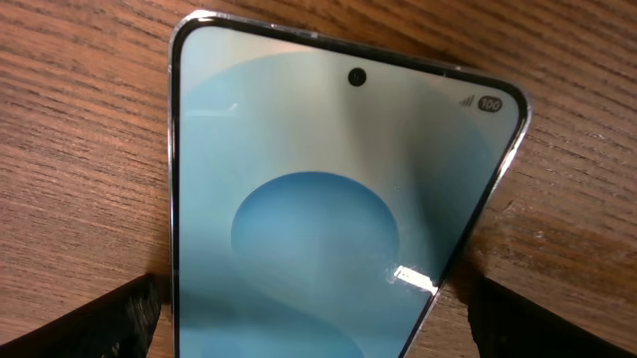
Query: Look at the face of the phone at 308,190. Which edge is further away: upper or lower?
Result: Lower
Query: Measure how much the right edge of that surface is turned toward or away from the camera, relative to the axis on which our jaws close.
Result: 1 deg away
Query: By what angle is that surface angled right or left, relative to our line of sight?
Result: 1 deg left
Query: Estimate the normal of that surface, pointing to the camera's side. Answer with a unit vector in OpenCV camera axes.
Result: x=0.01, y=0.43, z=-0.90
